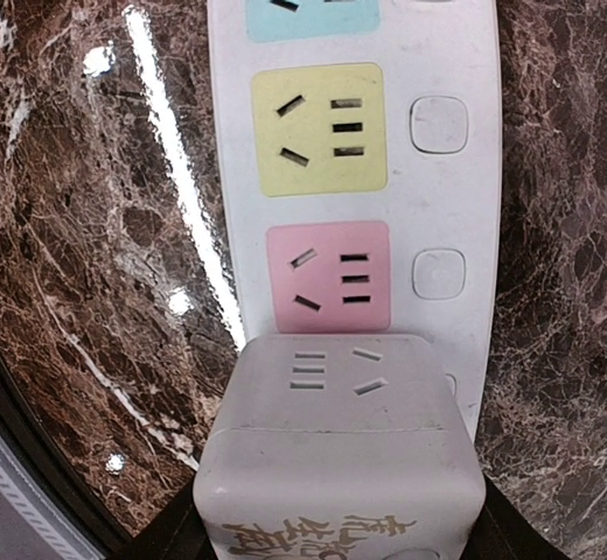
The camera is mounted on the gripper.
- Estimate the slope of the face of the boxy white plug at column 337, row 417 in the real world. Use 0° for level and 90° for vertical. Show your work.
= Normal (right, down, forward): x=-0.02, y=-0.92, z=-0.40
Up: x=-0.11, y=0.36, z=-0.93
Result: 88°
